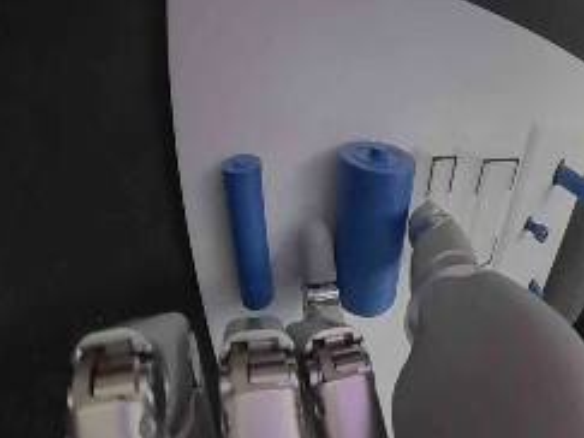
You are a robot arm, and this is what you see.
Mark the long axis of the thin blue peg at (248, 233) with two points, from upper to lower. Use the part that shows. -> (240, 155) and (259, 311)
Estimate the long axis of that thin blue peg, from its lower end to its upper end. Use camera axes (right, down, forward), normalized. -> x=-0.06, y=-0.89, z=-0.46
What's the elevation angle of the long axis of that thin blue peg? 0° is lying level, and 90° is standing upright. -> 1°
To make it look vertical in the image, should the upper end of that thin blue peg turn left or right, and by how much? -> turn it 7° right
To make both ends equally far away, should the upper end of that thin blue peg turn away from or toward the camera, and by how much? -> turn it 29° away from the camera
